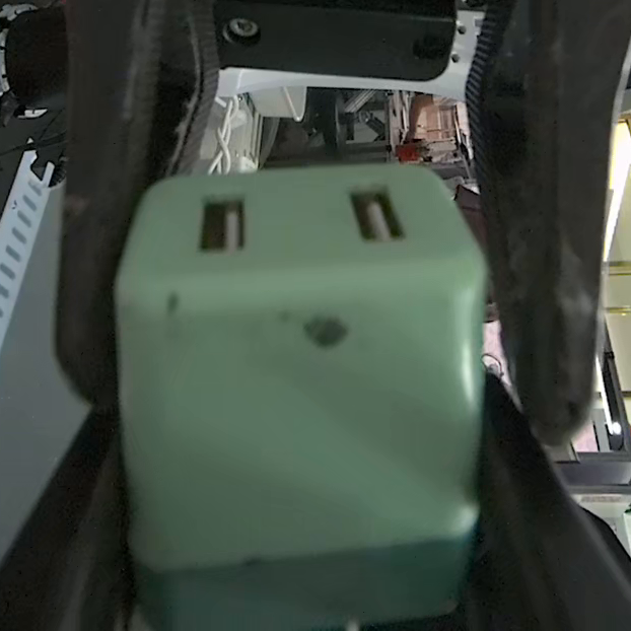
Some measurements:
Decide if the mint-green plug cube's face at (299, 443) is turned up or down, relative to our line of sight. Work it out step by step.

Normal (right, down, forward): x=0.09, y=0.48, z=-0.87
Result: down

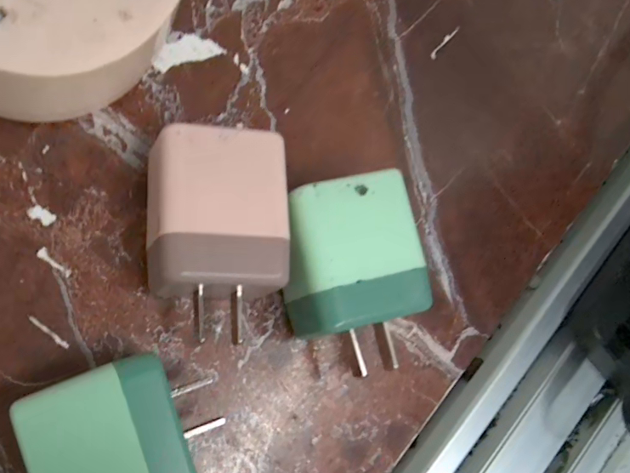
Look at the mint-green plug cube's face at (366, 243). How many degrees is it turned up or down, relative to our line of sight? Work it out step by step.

Normal (right, down, forward): x=0.44, y=-0.26, z=-0.86
Result: up by 17°

